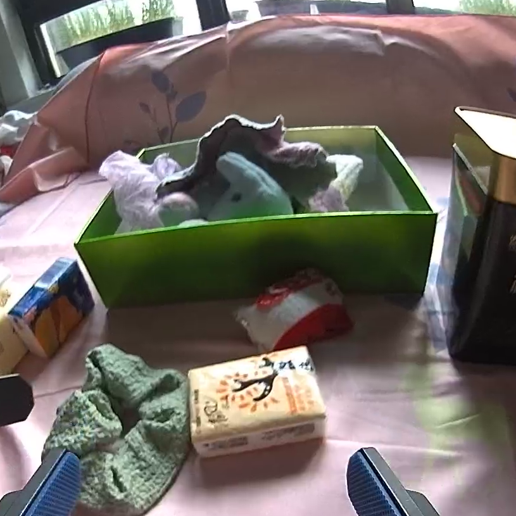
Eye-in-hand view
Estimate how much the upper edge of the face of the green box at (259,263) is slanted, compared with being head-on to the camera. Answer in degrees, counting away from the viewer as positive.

-37

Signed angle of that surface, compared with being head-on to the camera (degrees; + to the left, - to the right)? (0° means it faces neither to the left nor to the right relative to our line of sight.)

3

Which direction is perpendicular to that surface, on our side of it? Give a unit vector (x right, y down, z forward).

[-0.05, 0.59, -0.81]

